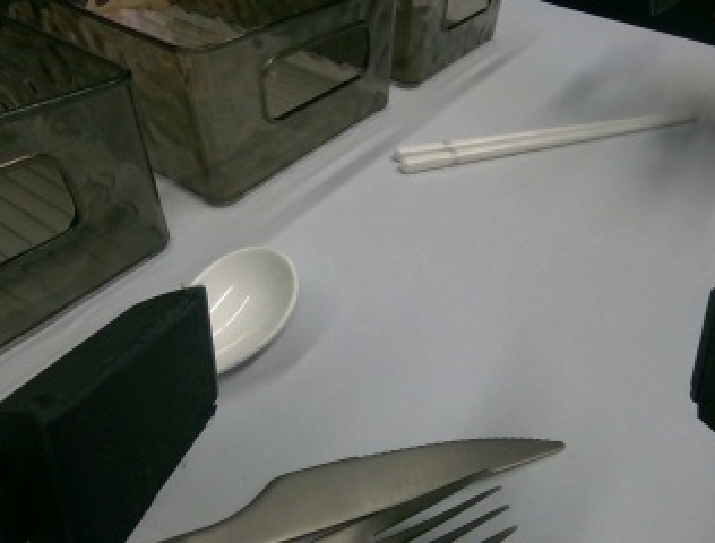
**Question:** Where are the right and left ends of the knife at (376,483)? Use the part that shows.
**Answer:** (559,435) and (170,535)

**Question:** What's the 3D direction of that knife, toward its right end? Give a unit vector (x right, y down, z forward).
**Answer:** x=0.97, y=-0.13, z=0.19

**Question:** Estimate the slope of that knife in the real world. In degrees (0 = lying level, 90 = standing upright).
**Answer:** 1 deg

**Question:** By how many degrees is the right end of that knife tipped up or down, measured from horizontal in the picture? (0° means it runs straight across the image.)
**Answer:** up by 14 deg

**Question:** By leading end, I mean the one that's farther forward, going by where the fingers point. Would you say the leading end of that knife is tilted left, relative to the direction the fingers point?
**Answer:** nope

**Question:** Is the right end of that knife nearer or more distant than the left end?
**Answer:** more distant

